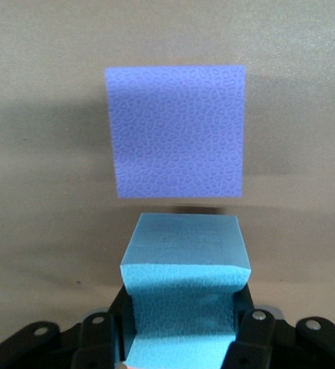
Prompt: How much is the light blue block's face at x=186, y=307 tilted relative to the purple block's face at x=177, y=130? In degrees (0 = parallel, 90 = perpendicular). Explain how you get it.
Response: Normal (right, down, forward): [-0.12, 0.28, -0.95]
Other normal: [-0.15, 0.33, -0.93]
Result: 4°.

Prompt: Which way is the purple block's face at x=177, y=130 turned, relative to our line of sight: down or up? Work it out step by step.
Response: Normal (right, down, forward): [-0.15, 0.33, -0.93]
Result: Down.

